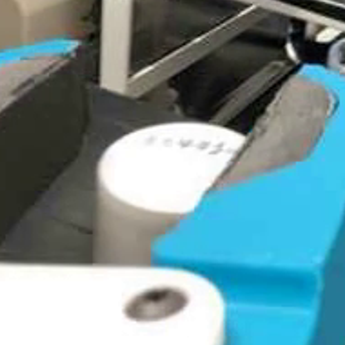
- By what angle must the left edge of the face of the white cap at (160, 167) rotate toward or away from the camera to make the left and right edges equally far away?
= turn it away from the camera by 4°
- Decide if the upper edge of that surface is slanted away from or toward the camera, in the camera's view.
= away
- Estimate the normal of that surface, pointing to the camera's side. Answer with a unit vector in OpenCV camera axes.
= x=0.04, y=-0.81, z=-0.59
